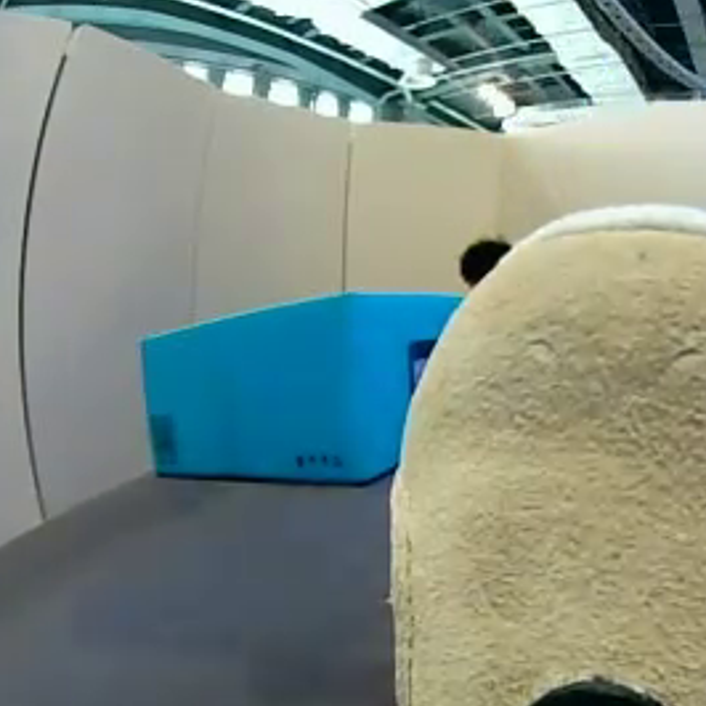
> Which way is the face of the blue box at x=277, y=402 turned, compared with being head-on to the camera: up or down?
Down.
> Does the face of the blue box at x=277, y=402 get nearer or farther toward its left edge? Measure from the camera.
Farther.
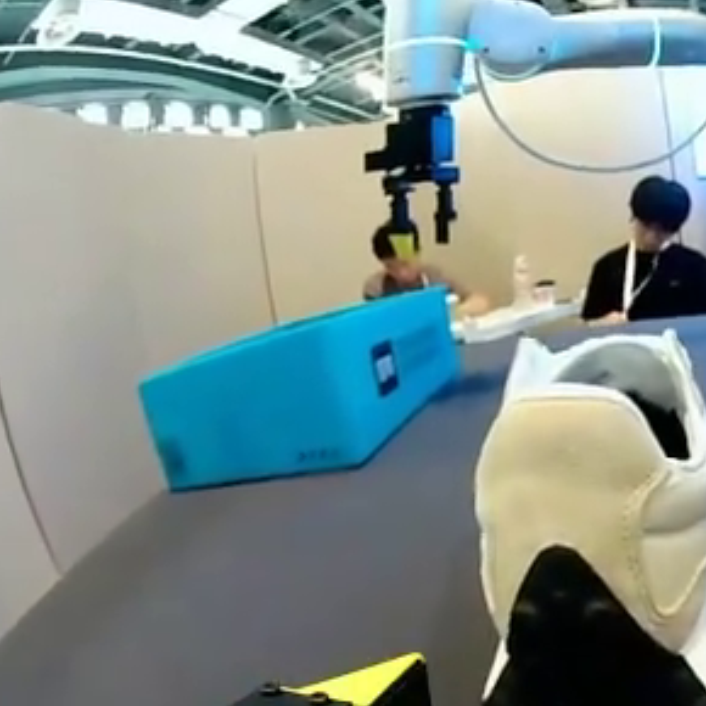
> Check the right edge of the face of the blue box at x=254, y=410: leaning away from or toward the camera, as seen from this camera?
Toward.
